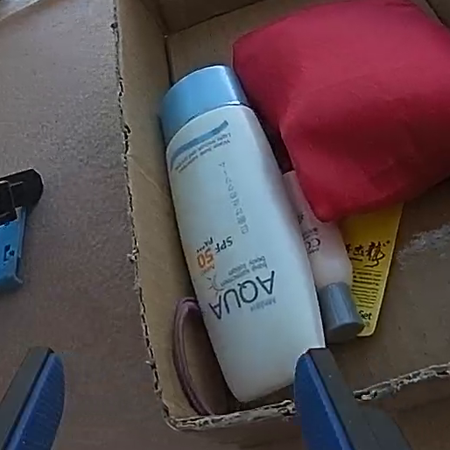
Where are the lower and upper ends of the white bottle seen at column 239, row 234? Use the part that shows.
column 279, row 399 and column 196, row 69

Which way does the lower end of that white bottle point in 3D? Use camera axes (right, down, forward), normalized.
(0.20, 0.85, -0.49)

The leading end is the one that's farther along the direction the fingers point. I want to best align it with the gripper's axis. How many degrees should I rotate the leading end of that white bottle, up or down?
Turn it down by 44°.

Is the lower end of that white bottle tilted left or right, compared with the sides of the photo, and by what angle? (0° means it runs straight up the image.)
Right by 14°.

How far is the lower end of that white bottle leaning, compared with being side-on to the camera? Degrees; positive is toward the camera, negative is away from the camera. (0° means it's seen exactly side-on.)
31

